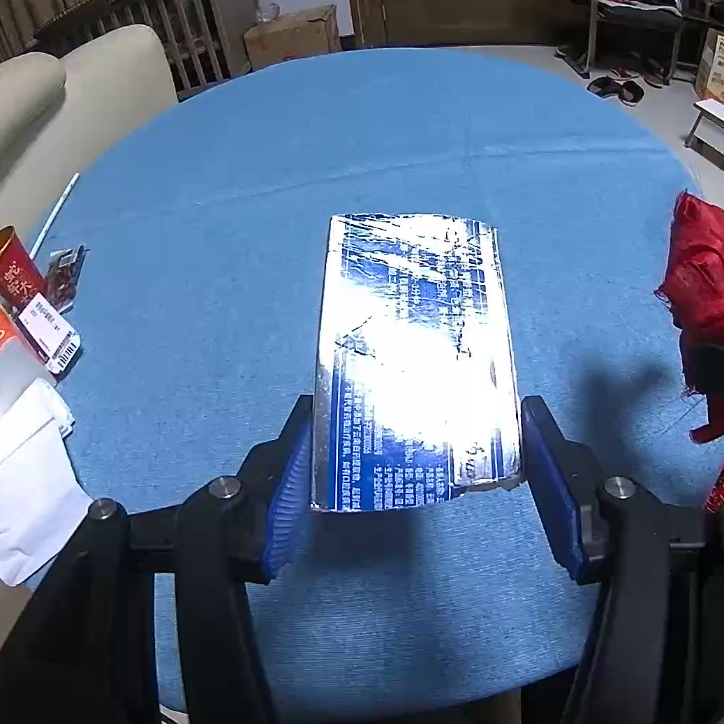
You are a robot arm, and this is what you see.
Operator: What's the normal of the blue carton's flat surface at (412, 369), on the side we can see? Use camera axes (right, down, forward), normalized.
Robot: [-0.01, -0.33, -0.94]
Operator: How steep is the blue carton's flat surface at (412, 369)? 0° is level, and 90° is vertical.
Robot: 15 deg
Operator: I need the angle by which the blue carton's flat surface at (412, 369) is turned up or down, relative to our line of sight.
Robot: up by 19 deg
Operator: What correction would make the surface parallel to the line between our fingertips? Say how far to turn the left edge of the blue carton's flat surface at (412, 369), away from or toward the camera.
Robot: turn it away from the camera by 5 deg
